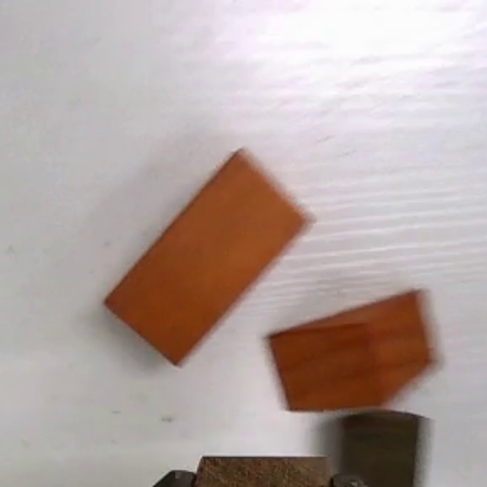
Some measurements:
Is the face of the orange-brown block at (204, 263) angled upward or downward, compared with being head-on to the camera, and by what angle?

downward by 4°

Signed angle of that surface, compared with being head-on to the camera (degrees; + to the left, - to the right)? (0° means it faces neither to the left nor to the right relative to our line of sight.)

-1

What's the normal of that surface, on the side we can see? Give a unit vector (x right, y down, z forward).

x=0.07, y=0.04, z=-1.00

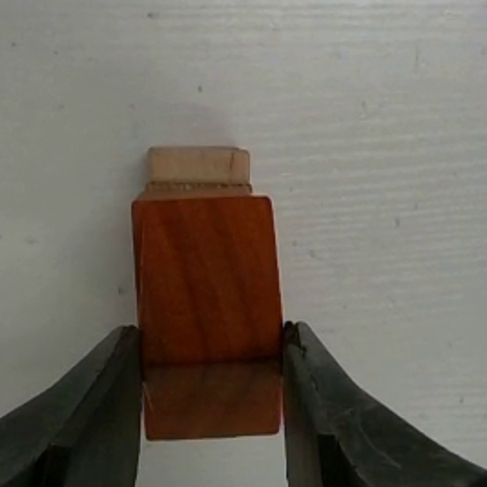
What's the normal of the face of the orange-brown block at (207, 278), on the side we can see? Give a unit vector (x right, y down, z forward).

x=0.06, y=-0.13, z=-0.99

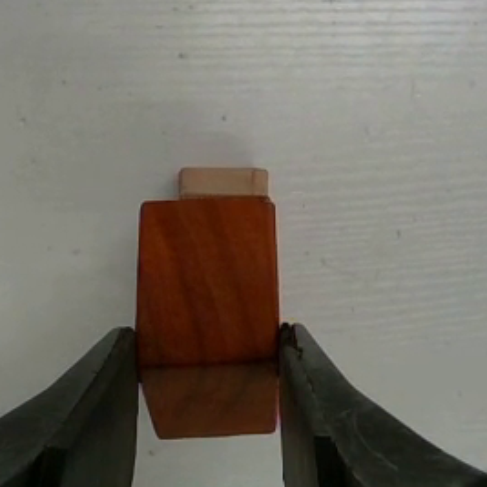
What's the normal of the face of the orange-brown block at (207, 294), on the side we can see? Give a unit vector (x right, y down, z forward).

x=-0.04, y=-0.36, z=-0.93

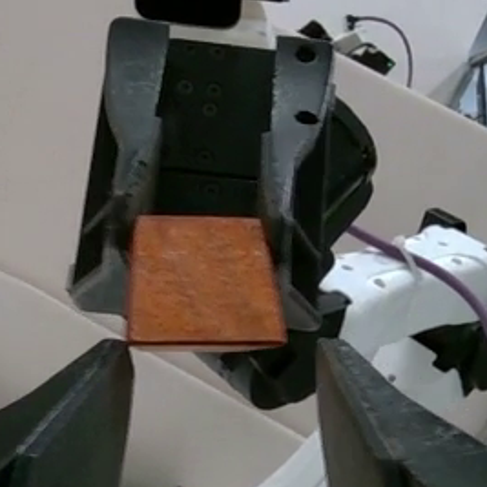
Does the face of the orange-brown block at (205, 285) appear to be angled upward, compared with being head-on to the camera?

yes

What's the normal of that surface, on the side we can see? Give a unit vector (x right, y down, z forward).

x=0.05, y=-0.75, z=-0.65

